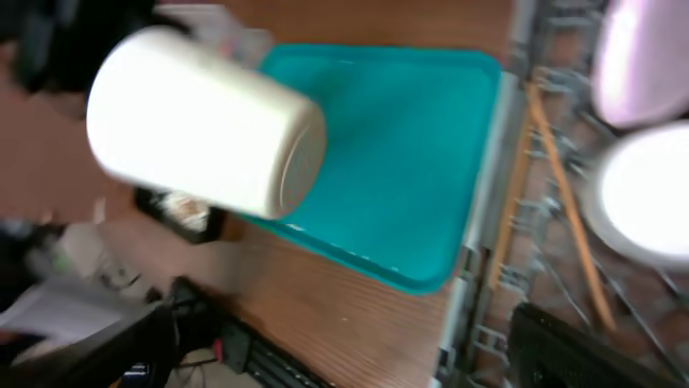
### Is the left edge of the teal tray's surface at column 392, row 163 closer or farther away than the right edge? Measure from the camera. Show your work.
Normal (right, down, forward): (-0.54, -0.10, -0.84)
Result: farther away

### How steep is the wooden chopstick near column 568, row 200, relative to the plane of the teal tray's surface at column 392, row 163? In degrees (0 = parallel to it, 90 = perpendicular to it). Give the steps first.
Ends: lower column 610, row 330; upper column 529, row 83
Axis, upper to lower (right, down, forward): (0.15, 0.96, -0.26)
Other normal: (-0.54, -0.10, -0.84)
Result: 2 degrees

